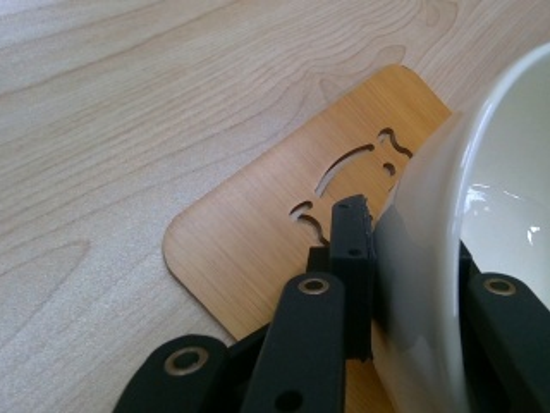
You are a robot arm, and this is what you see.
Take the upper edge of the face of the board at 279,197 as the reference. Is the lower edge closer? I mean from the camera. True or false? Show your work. Normal (right, down, forward): (0.23, -0.35, -0.91)
Result: True.
